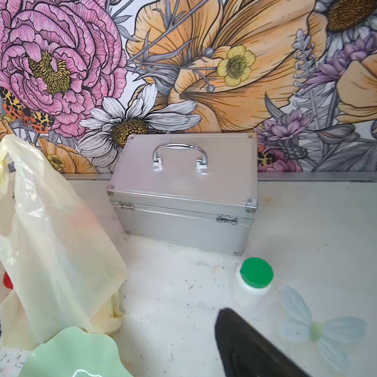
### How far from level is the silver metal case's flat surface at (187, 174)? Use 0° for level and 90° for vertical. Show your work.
Normal (right, down, forward): (-0.02, -0.61, -0.80)
Up: (-0.02, -0.63, -0.78)
Result: 2°

